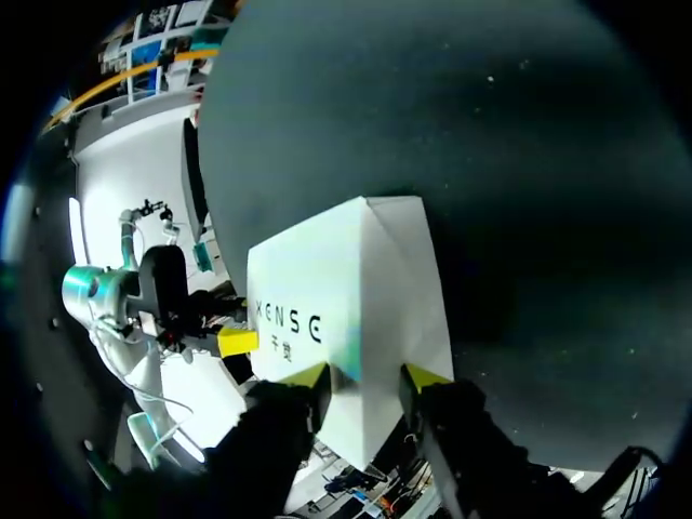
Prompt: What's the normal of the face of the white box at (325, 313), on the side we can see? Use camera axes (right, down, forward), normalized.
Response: [-0.78, -0.04, -0.63]

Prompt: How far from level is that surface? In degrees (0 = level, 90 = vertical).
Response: 21 degrees

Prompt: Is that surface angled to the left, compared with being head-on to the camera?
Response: yes

